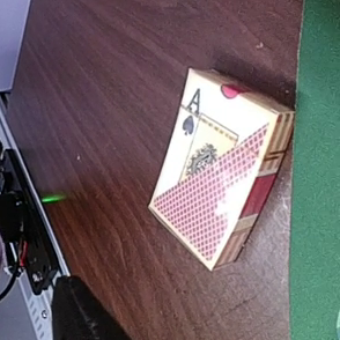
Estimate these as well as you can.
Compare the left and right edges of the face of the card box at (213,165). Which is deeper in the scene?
the left edge
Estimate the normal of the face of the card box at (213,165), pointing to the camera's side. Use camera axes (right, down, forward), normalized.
[-0.73, 0.08, -0.67]
